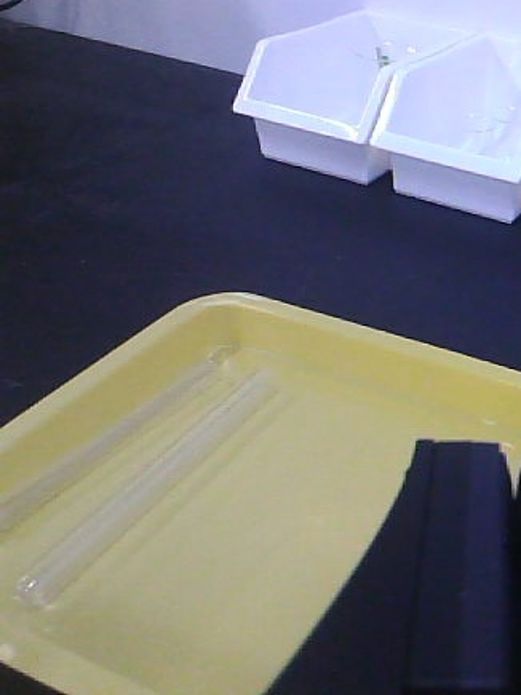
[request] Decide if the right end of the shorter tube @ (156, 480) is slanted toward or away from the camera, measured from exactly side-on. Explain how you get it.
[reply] Ends: right (269, 376); left (24, 602)
Axis, left to right (right, down, forward): x=0.57, y=-0.51, z=0.64
Result: Away.
